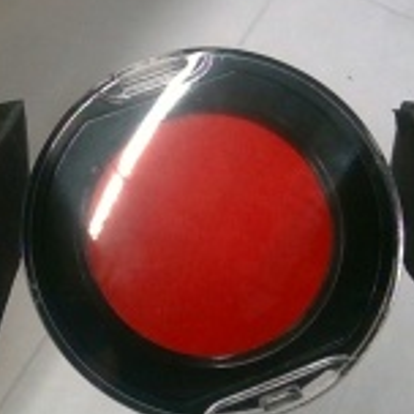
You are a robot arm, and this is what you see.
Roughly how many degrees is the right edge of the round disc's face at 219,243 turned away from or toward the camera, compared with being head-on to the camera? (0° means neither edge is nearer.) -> away from the camera by 5°
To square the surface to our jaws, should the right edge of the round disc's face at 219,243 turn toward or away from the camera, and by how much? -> turn it toward the camera by 1°
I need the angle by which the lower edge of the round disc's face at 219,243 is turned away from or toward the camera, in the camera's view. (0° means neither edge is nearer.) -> toward the camera by 6°
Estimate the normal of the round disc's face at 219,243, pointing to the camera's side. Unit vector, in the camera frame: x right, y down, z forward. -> (0.07, -0.17, -0.98)
